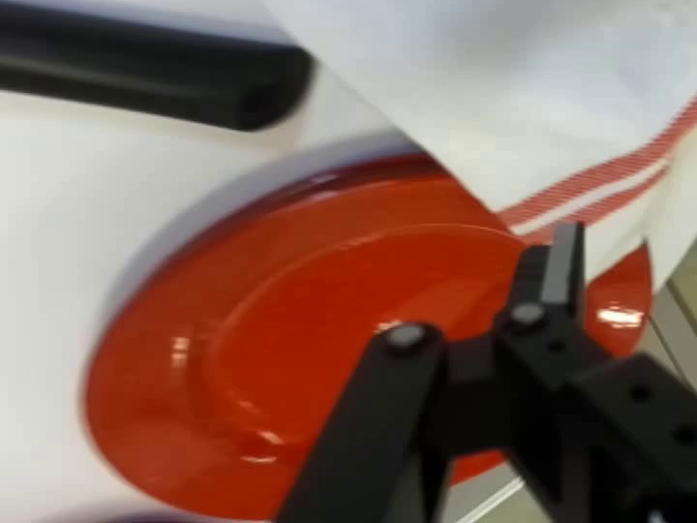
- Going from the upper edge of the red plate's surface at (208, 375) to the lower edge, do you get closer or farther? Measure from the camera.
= farther
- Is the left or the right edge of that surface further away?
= right
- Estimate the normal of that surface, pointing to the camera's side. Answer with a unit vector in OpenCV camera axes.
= (0.28, 0.68, -0.67)
